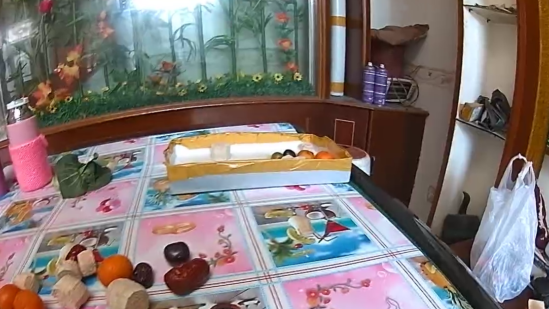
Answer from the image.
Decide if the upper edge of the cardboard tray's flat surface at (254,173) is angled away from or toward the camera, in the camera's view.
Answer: Toward the camera.
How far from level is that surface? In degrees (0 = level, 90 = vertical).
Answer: 84°.
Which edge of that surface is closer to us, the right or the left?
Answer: The left edge.
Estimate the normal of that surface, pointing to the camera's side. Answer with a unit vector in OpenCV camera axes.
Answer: [0.25, 0.40, -0.88]
